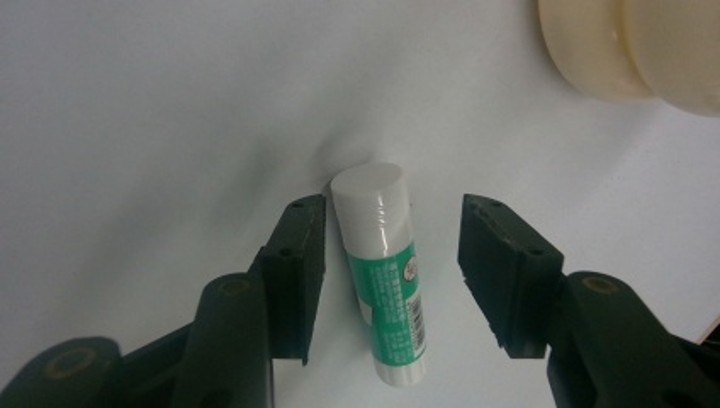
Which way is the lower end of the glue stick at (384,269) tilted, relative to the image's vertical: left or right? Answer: Right
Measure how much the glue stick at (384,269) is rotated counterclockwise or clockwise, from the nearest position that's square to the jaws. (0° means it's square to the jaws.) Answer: 11 degrees counterclockwise
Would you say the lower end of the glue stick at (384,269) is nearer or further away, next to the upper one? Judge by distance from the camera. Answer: Further away
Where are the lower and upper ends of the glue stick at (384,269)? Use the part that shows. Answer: (405,385) and (366,164)
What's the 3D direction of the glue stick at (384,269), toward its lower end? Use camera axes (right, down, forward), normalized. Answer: x=0.18, y=0.90, z=0.39
